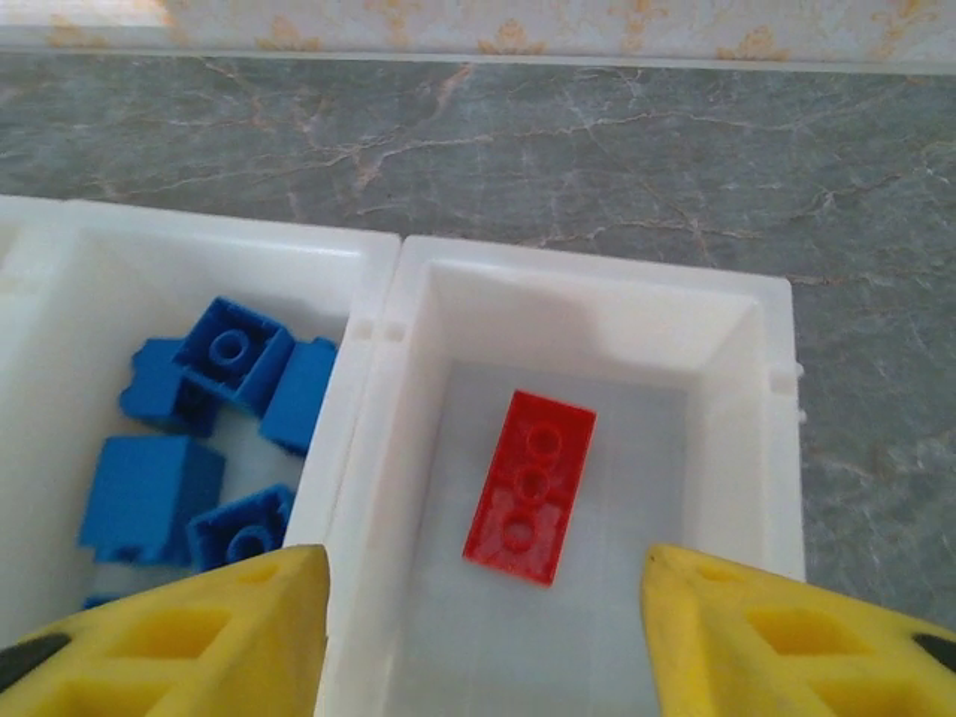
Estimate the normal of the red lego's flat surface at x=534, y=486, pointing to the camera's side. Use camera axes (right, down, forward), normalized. [-0.08, -0.33, -0.94]
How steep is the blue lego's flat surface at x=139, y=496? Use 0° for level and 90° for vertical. 2°
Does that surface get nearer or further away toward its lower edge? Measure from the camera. nearer
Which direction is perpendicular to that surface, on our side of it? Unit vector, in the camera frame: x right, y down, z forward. [-0.04, -0.39, -0.92]
